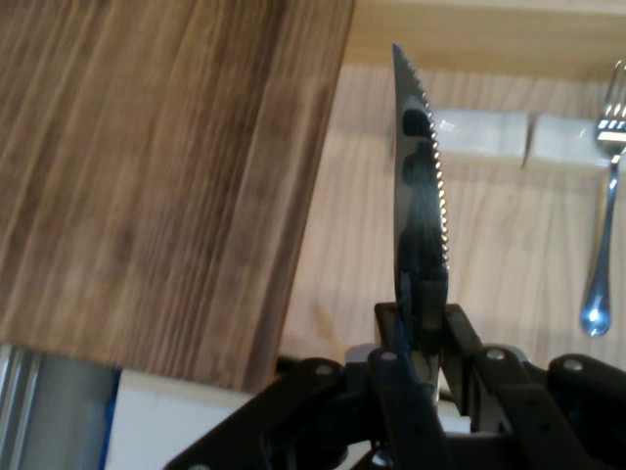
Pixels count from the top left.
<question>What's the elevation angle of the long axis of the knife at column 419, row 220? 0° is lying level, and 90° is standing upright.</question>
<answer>28 degrees.</answer>
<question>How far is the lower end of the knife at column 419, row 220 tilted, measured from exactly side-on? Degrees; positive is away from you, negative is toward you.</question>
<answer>9</answer>
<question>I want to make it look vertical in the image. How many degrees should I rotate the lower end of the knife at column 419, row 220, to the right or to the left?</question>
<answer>Turn it 3 degrees left.</answer>
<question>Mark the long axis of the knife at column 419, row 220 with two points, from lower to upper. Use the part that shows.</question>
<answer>column 429, row 397 and column 411, row 42</answer>
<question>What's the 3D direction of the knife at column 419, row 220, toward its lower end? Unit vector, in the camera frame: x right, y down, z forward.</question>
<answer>x=0.08, y=0.99, z=0.15</answer>
